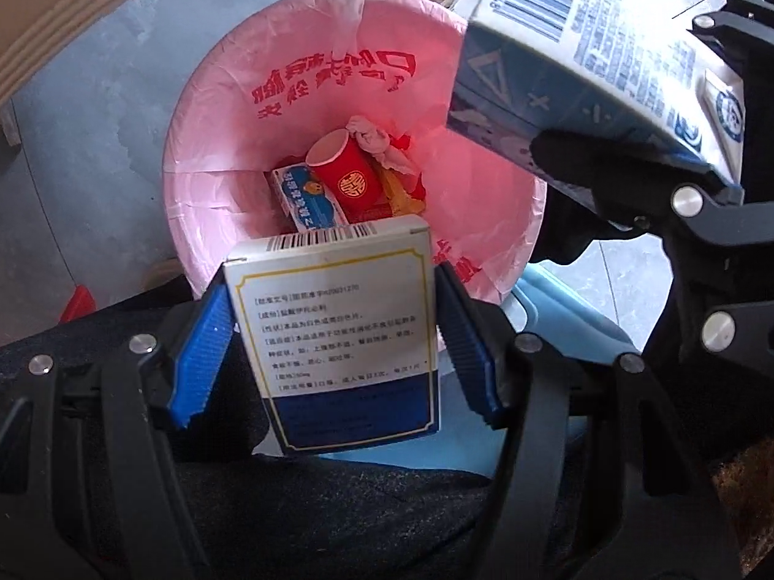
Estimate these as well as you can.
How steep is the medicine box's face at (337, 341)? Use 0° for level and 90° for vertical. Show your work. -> Normal (right, down, forward): (0.19, 0.38, -0.91)
Up: (0.20, 0.29, -0.94)
Result: 5°
